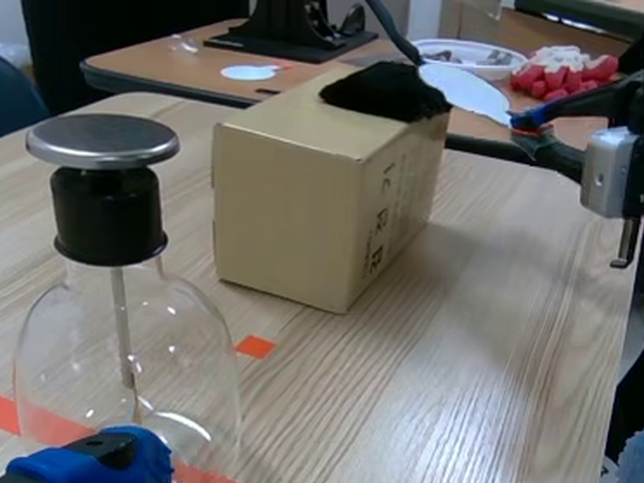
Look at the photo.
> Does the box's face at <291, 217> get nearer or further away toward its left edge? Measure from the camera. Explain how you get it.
Normal (right, down, forward): [-0.41, 0.37, -0.83]
Result: further away
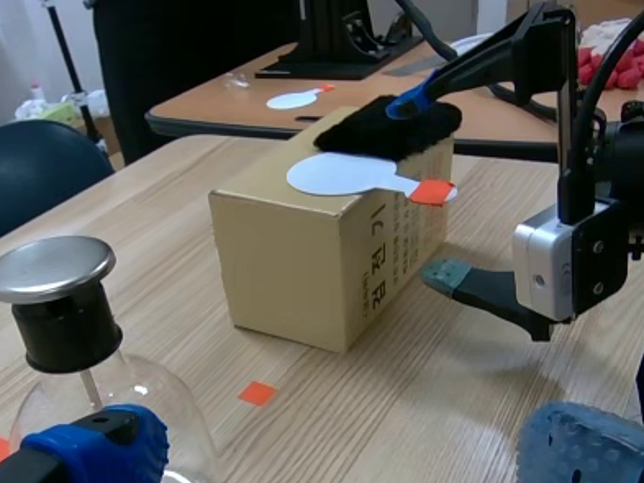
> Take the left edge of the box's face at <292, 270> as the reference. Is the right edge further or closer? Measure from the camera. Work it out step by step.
Normal (right, down, forward): [-0.49, 0.44, -0.75]
Result: closer
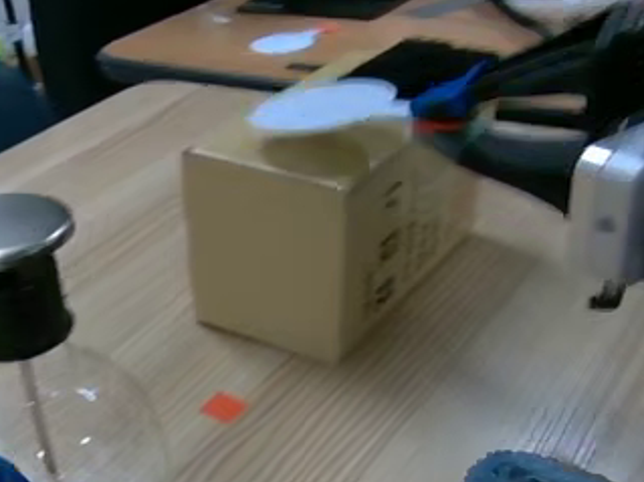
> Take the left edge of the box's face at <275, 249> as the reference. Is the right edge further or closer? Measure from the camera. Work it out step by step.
Normal (right, down, forward): [-0.50, 0.41, -0.76]
Result: closer
